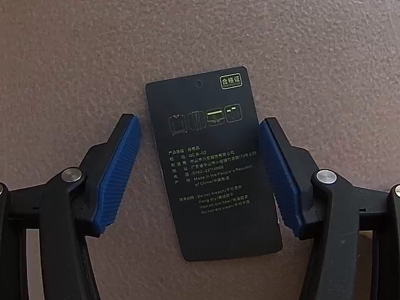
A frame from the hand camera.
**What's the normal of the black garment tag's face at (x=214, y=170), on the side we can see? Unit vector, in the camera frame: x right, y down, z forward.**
[0.08, 0.12, -0.99]

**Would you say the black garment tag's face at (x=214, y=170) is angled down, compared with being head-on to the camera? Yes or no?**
yes

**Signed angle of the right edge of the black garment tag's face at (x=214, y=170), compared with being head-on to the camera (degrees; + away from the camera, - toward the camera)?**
8

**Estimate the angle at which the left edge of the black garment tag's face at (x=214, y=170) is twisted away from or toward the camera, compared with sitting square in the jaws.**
4 degrees toward

